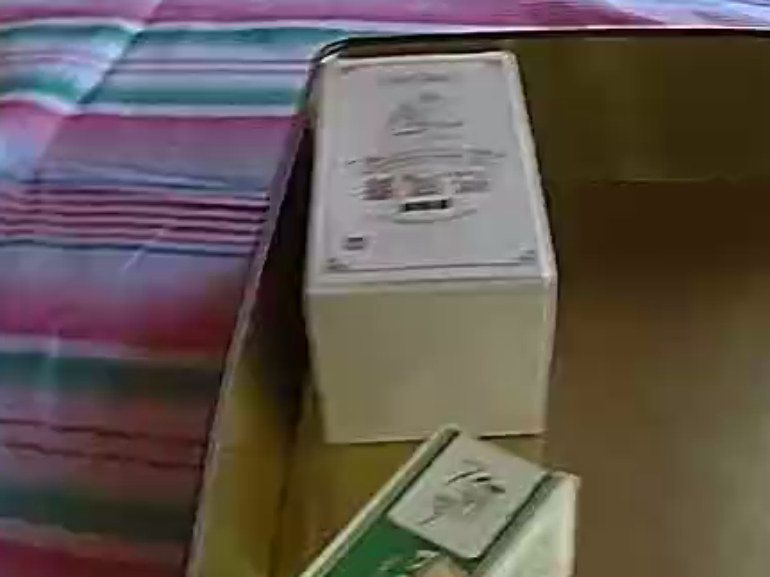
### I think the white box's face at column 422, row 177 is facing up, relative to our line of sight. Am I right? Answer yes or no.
yes

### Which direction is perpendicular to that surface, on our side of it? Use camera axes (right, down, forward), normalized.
[-0.07, -0.75, -0.66]

